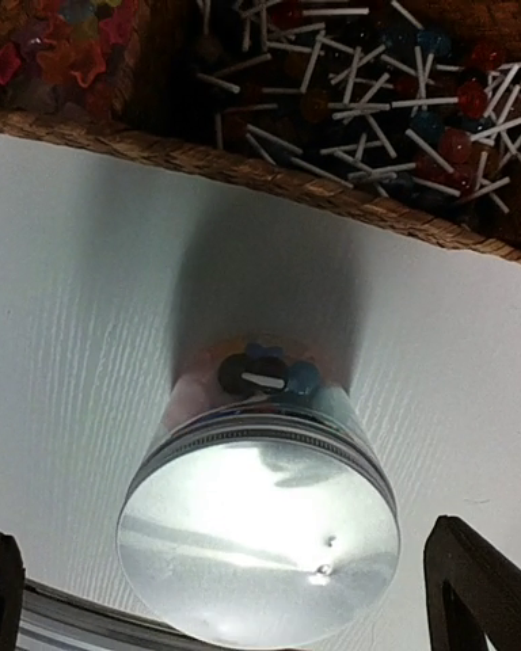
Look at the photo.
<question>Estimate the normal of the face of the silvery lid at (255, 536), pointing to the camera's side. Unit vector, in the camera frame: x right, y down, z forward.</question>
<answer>(-0.03, 0.18, -0.98)</answer>
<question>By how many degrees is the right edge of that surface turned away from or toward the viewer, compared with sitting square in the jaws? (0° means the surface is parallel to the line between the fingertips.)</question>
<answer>toward by 8 degrees</answer>
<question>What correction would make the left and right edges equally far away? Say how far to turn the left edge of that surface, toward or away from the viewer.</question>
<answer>turn it toward the viewer by 3 degrees</answer>
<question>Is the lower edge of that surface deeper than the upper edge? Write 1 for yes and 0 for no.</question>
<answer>1</answer>
